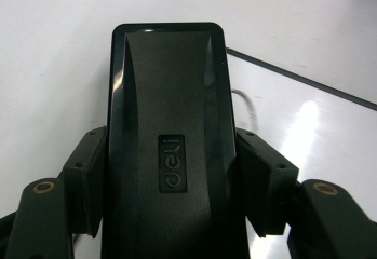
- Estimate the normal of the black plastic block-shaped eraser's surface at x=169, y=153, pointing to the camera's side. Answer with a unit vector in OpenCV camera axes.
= x=0.16, y=-0.27, z=-0.95
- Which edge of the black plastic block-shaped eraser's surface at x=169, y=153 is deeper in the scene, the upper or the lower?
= The upper edge
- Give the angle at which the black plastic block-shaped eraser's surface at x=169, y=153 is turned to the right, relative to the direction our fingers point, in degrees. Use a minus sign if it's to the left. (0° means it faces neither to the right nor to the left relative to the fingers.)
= 0
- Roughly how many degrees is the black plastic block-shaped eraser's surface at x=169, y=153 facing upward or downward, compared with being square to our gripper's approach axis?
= 33 deg upward
